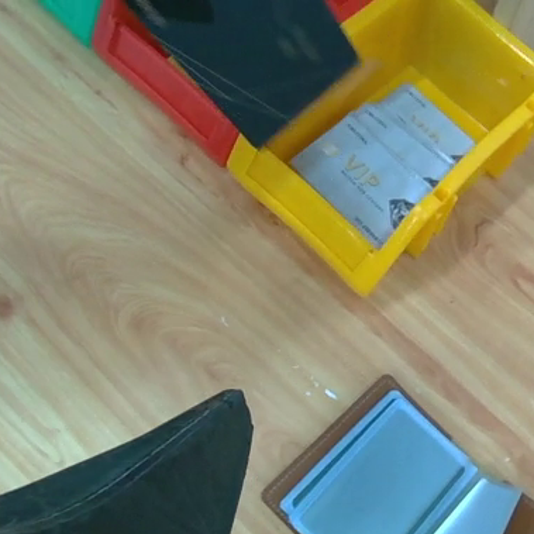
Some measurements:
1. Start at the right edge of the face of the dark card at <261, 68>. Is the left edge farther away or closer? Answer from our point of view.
closer
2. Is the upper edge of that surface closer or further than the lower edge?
closer
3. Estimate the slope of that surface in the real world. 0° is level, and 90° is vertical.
54°
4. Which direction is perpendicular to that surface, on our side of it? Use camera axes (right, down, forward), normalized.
x=0.30, y=0.42, z=-0.86
